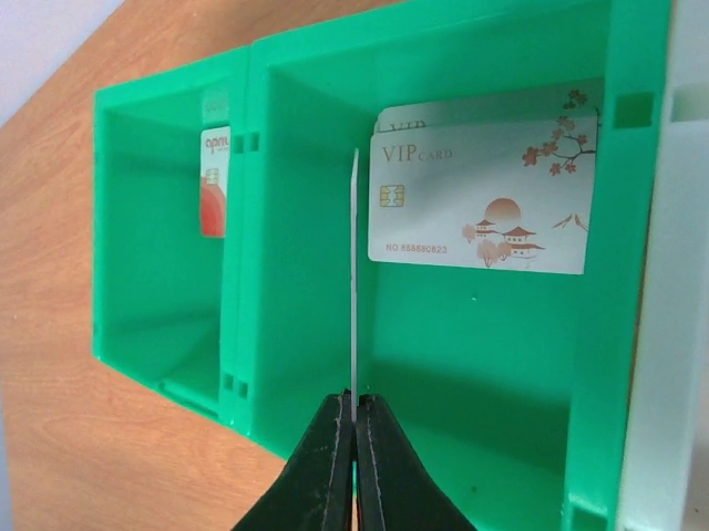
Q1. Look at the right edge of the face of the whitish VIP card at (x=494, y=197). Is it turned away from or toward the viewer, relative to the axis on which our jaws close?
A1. toward the viewer

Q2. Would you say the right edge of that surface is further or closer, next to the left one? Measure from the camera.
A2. closer

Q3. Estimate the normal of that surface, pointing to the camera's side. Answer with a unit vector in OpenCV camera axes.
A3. [-0.57, 0.06, -0.82]

